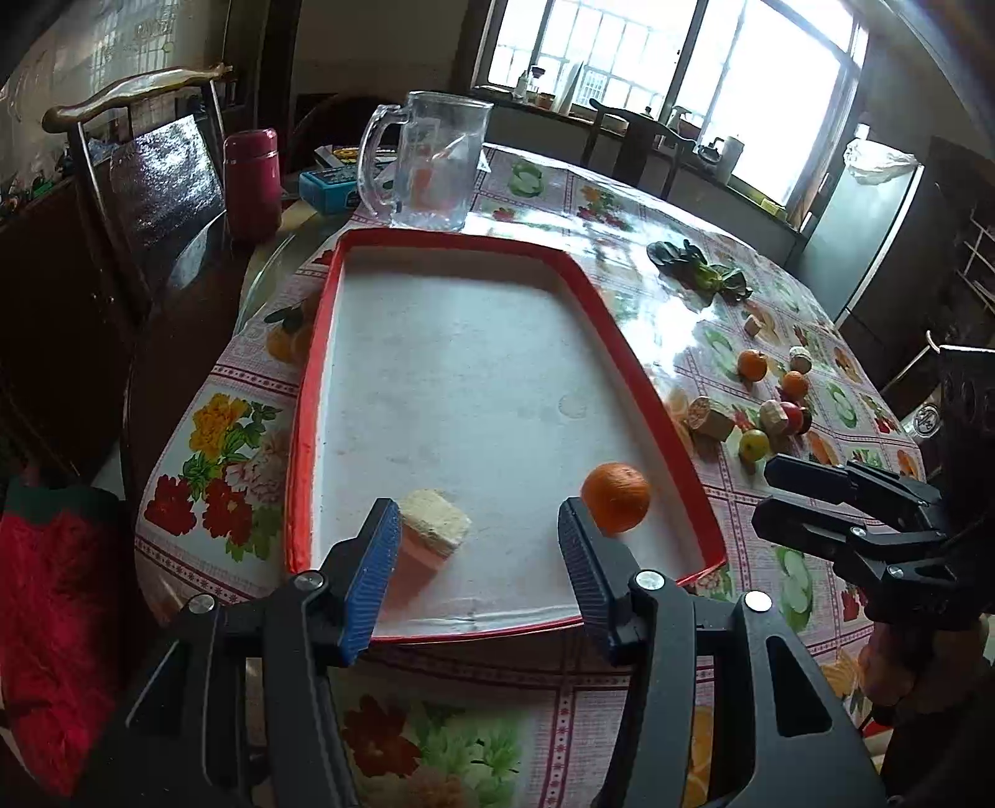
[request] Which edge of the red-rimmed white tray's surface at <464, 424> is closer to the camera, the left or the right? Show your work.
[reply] Normal (right, down, forward): (0.24, -0.63, -0.74)
Result: Left.
